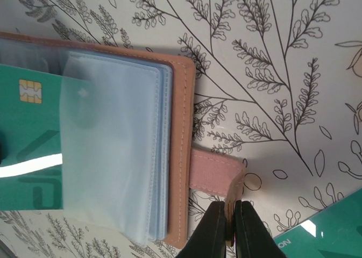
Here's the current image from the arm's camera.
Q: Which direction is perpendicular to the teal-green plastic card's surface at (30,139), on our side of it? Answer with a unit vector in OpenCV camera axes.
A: (0.11, 0.42, -0.90)
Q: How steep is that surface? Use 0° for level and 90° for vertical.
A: 39°
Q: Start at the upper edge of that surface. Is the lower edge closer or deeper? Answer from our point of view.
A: Deeper
